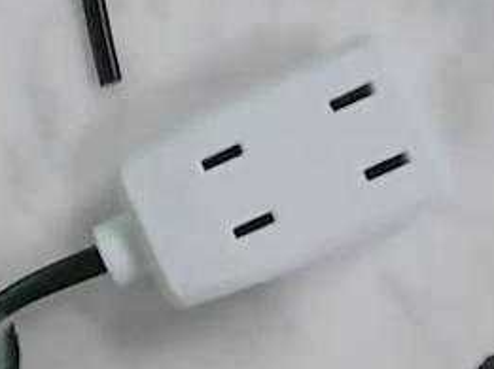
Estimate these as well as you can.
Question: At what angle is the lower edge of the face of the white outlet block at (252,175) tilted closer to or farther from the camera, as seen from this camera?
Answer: 4 degrees closer

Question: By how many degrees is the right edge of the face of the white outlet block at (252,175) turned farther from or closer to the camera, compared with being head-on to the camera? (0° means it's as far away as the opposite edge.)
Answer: 3 degrees farther

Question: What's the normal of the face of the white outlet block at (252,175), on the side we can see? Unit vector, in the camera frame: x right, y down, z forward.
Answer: [0.04, -0.06, -1.00]

